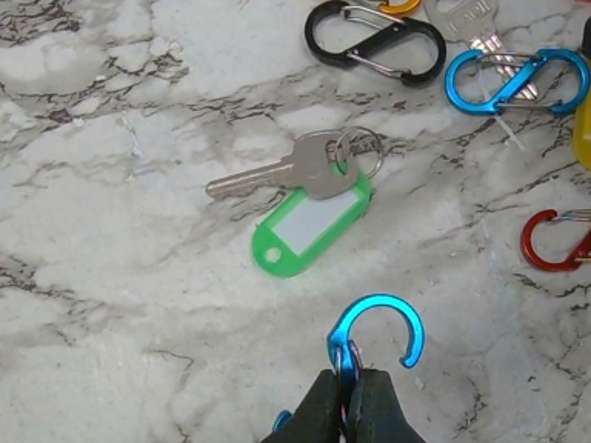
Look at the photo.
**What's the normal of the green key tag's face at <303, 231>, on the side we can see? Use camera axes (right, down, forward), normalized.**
x=-0.13, y=-0.24, z=-0.96

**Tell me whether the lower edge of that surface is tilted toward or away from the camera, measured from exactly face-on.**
toward

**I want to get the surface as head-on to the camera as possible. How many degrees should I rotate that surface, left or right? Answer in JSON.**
{"turn": "right", "degrees": 7}

